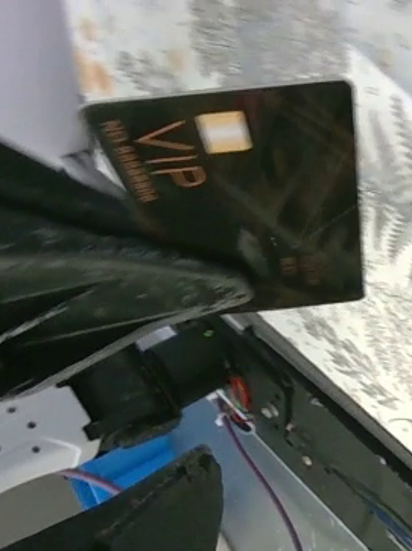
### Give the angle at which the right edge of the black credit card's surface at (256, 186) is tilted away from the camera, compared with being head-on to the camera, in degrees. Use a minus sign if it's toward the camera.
-2

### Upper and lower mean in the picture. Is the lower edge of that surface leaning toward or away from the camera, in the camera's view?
Away

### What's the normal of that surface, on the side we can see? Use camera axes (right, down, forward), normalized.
x=-0.05, y=0.83, z=-0.56

